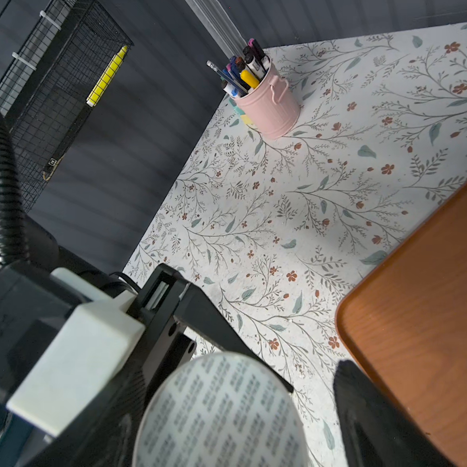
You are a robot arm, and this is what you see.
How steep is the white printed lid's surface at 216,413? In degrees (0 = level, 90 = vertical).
42 degrees
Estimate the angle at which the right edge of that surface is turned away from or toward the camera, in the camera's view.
0 degrees
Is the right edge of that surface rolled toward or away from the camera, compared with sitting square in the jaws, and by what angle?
away by 5 degrees
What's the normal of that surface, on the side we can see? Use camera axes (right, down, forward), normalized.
x=0.05, y=-0.47, z=-0.88
